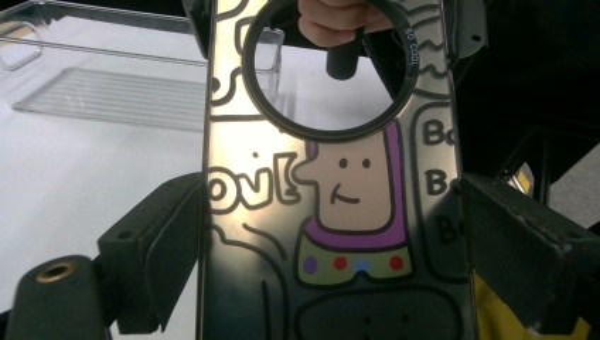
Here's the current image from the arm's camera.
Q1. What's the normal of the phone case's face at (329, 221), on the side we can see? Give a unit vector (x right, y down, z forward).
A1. x=-0.01, y=-0.19, z=-0.98

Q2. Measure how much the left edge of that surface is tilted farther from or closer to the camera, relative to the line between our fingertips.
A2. 0°

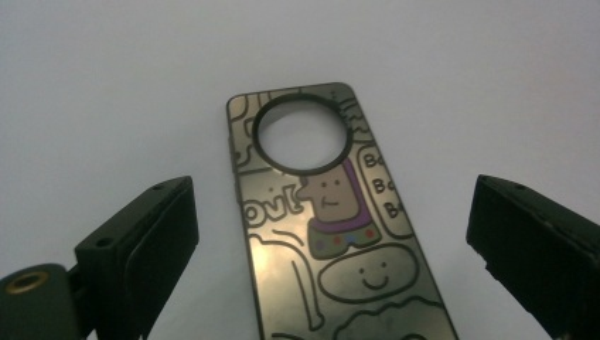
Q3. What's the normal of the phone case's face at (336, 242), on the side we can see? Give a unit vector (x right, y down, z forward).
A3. x=0.06, y=-0.48, z=-0.88

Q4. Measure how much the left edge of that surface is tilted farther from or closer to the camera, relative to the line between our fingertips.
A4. 3° closer

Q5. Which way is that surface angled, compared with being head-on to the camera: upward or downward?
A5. Up

